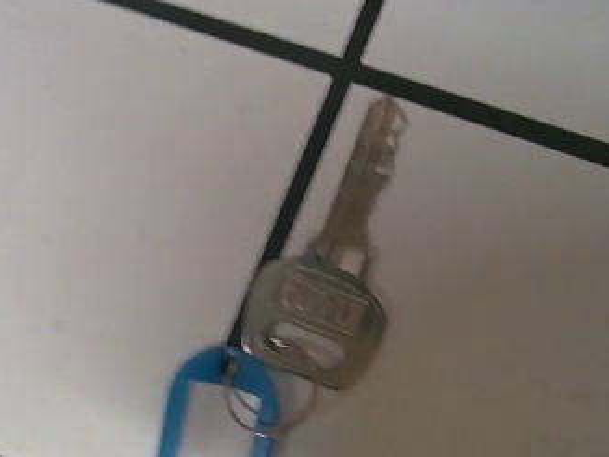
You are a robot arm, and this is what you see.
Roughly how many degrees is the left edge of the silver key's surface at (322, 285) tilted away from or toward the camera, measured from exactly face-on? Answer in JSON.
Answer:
{"direction": "away", "degrees": 5}
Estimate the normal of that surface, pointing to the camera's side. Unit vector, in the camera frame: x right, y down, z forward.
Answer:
(-0.11, -0.08, -0.99)
